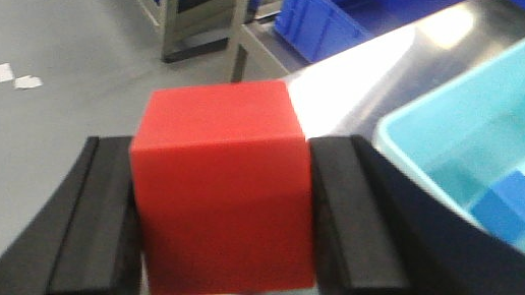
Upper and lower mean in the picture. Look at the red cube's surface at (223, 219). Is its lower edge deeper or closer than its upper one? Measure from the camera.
Deeper
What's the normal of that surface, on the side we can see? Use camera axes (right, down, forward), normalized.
x=0.11, y=0.60, z=-0.79
